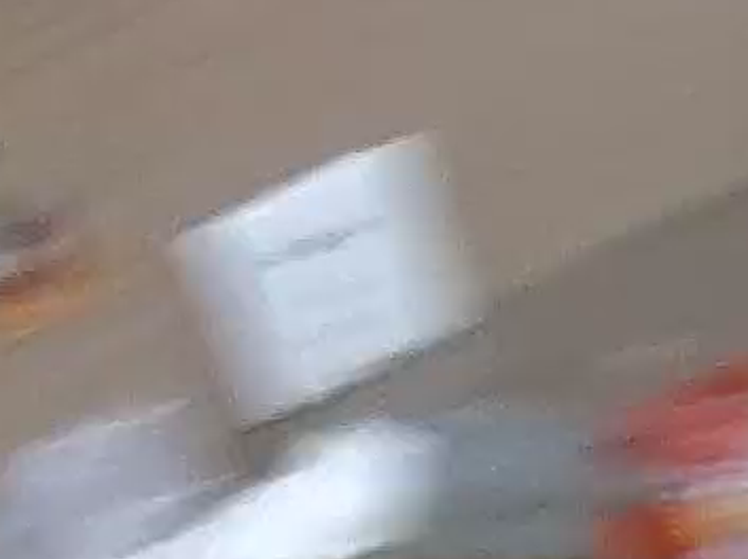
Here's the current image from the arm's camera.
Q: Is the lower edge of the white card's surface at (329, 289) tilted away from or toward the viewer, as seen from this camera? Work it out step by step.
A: Normal (right, down, forward): [0.19, 0.23, -0.95]
Result: Away.
